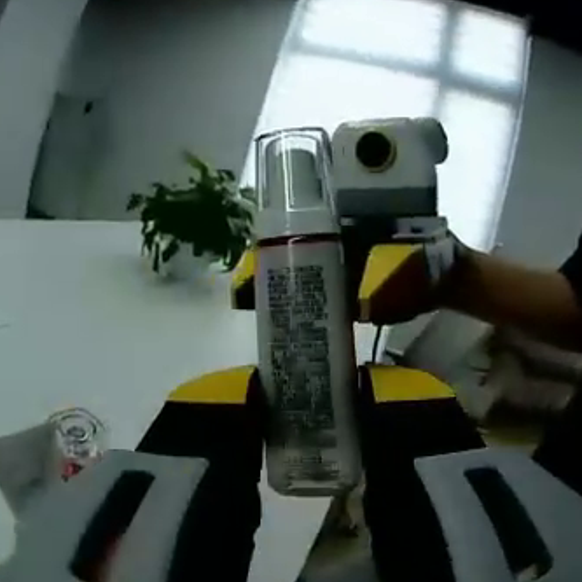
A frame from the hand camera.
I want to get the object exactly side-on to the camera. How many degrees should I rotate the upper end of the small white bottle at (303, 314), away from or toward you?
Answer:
turn it toward me by 2°
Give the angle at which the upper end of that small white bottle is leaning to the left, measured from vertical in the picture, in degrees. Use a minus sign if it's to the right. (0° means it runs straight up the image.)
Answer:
6
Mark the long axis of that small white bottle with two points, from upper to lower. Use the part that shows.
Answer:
(286, 130) and (322, 496)
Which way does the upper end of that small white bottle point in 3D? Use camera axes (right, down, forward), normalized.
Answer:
(-0.09, -0.99, 0.10)
